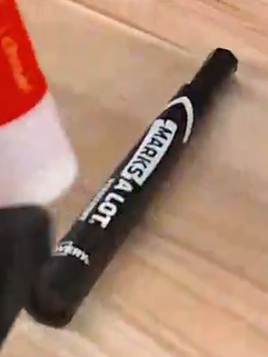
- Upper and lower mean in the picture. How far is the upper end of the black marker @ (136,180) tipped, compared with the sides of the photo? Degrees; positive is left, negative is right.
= -36
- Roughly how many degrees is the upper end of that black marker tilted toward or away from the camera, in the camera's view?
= 45 degrees away
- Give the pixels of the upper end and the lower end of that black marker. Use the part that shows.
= (229,51) and (37,319)
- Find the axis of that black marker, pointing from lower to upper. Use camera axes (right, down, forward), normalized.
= x=0.42, y=-0.59, z=0.69
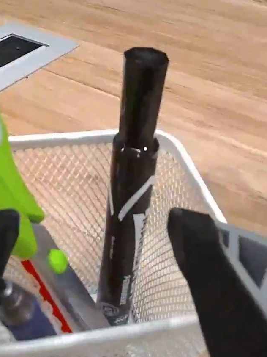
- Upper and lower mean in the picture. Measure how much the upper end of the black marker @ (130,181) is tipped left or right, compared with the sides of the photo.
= 7 degrees right
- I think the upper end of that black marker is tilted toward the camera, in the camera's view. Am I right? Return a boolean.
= true
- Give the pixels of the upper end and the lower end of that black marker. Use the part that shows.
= (147,47) and (111,324)
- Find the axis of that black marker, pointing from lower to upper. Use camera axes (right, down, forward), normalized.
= x=0.11, y=-0.77, z=-0.63
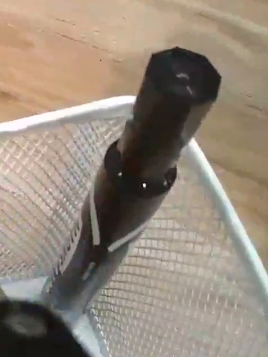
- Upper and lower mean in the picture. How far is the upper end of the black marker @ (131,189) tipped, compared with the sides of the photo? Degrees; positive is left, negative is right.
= -27
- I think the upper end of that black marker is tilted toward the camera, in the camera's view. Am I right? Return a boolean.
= true
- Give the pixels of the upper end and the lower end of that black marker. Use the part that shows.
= (195,52) and (59,318)
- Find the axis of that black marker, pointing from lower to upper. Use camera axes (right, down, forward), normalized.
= x=0.25, y=-0.52, z=-0.82
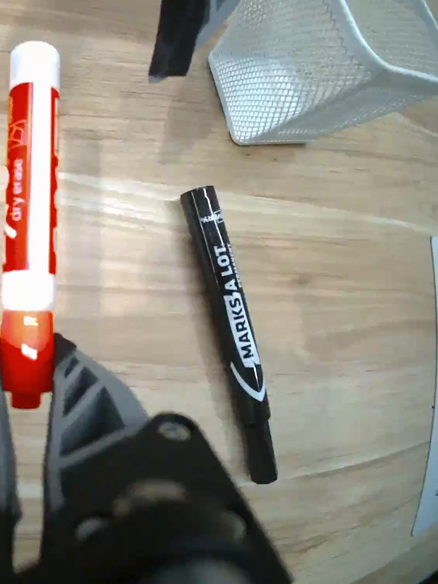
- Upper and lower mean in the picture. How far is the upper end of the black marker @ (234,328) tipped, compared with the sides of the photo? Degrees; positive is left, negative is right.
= 14
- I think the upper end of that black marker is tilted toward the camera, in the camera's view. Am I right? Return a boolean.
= true
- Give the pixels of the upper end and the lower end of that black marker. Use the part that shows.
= (194,188) and (266,483)
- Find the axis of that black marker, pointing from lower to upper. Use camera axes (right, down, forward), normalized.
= x=-0.24, y=-0.97, z=-0.08
